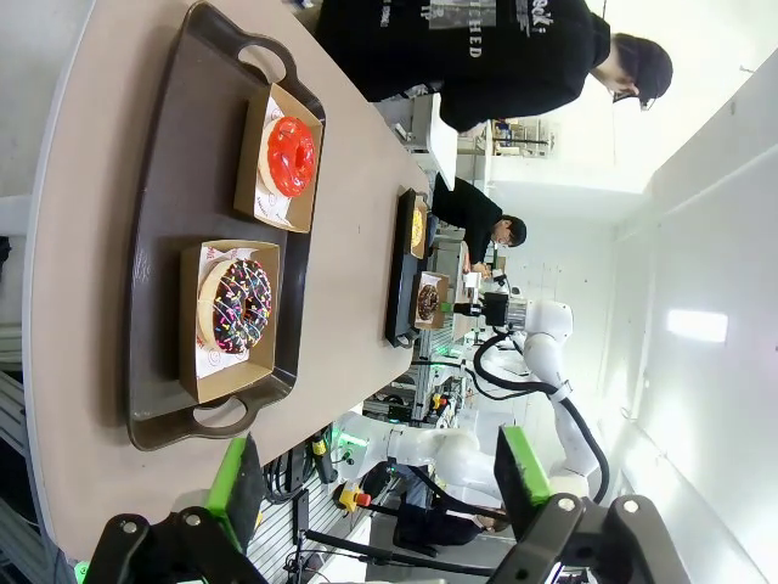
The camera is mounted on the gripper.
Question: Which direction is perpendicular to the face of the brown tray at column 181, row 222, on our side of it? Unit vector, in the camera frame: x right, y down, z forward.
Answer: (0.95, 0.10, -0.30)

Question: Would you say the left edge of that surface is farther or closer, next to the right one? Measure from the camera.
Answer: closer

